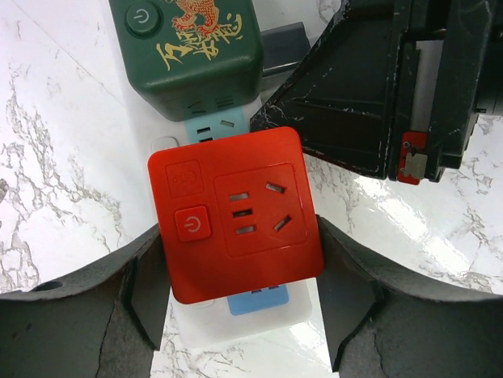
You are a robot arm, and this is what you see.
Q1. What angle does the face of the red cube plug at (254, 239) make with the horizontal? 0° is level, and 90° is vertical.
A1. 7 deg

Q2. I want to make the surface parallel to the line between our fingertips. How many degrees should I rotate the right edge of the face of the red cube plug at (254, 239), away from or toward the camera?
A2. turn it 1 deg toward the camera

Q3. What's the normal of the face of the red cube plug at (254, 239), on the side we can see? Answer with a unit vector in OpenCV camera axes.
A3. (0.03, 0.01, -1.00)

